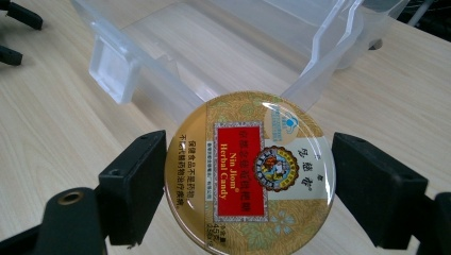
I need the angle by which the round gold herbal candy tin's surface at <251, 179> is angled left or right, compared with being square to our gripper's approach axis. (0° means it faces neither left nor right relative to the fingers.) 5° left
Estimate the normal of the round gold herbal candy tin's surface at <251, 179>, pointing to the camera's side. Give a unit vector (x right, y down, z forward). x=-0.06, y=-0.29, z=-0.95
